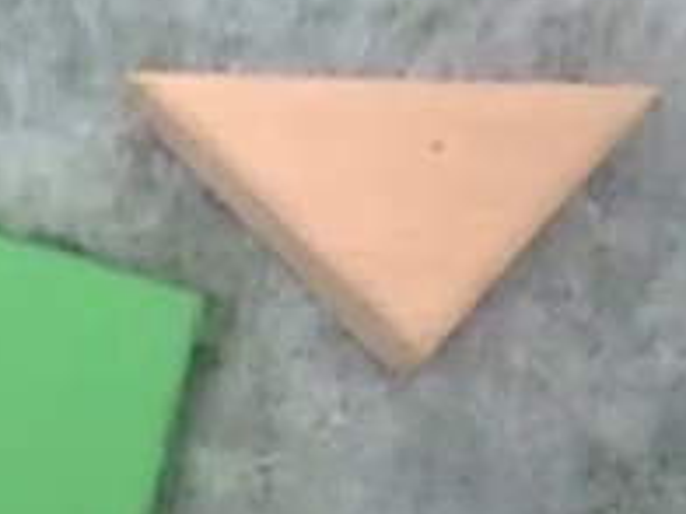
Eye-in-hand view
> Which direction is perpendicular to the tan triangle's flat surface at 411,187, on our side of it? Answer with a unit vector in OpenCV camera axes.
[0.22, -0.31, -0.92]
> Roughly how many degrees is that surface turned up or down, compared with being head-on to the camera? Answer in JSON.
{"direction": "up", "degrees": 21}
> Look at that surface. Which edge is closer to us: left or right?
left
